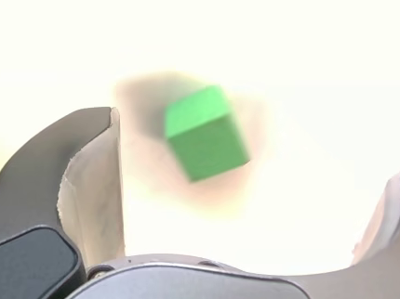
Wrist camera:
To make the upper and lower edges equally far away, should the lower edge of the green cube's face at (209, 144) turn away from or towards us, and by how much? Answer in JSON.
{"turn": "towards", "degrees": 35}
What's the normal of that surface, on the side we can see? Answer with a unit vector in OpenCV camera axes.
x=0.08, y=0.58, z=-0.81
